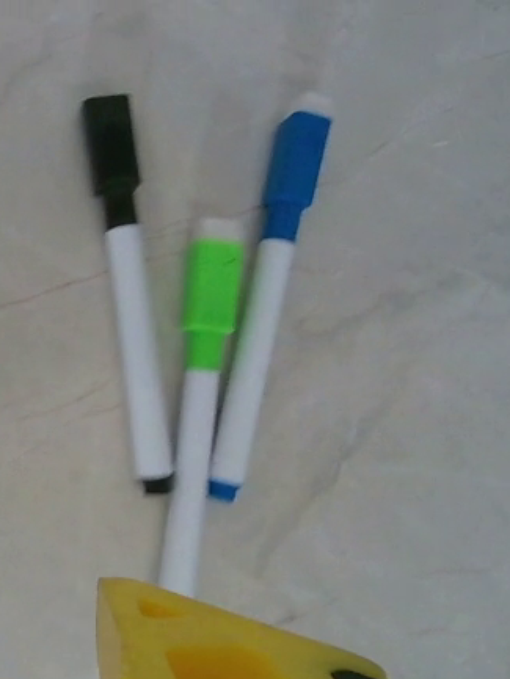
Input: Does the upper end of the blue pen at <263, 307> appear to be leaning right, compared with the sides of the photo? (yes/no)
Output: Yes.
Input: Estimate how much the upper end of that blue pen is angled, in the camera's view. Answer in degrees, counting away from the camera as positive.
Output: 10
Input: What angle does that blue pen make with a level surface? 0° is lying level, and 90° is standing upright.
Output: 2 degrees.
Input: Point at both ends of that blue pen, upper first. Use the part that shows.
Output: <309, 93> and <221, 500>
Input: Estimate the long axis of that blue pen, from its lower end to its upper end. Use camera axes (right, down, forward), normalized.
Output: x=0.19, y=-0.97, z=0.12
